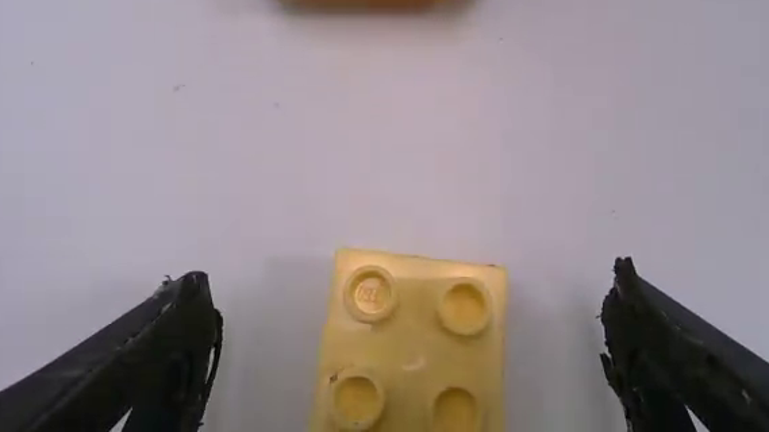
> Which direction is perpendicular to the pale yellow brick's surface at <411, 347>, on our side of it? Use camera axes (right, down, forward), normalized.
(-0.06, -0.22, -0.97)
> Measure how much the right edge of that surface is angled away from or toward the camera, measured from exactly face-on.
Toward by 1°
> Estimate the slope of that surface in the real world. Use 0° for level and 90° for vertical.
2°
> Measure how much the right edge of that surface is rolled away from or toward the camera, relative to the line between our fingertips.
Toward by 1°
